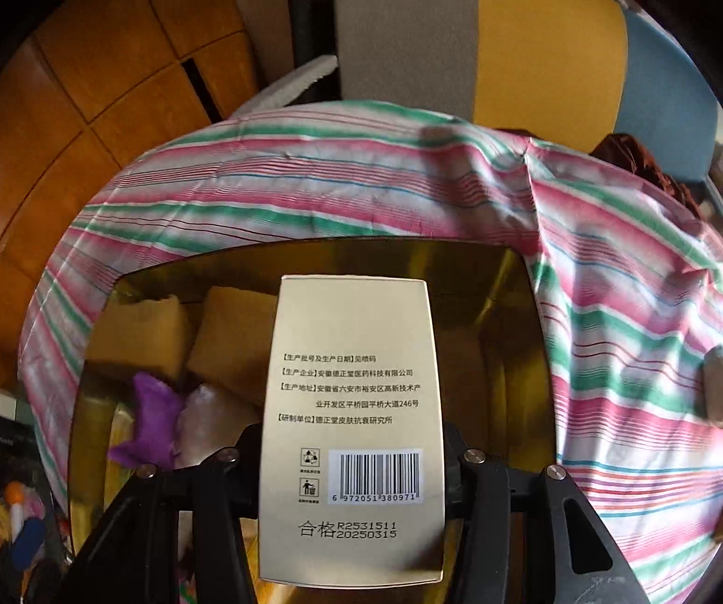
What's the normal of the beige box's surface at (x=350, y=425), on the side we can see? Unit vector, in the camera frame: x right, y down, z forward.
[0.06, -0.51, -0.86]
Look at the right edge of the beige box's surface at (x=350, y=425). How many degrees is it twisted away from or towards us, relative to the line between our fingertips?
1 deg away
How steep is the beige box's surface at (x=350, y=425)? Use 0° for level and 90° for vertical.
12 deg
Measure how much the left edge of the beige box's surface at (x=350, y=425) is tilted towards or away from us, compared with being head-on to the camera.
1 deg towards
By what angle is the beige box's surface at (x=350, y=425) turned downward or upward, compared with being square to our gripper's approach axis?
41 deg up
